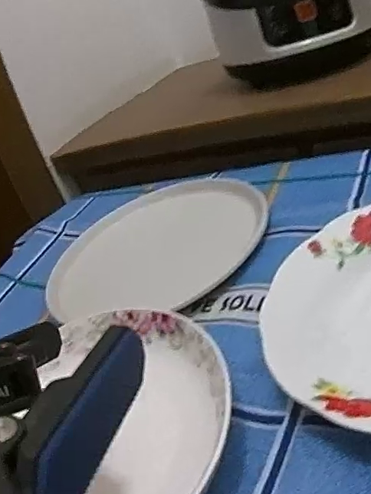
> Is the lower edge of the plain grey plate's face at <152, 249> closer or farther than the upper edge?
closer
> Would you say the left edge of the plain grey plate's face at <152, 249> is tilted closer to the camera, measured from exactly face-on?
no
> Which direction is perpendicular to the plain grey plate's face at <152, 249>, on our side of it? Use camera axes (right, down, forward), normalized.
(-0.38, -0.79, -0.49)
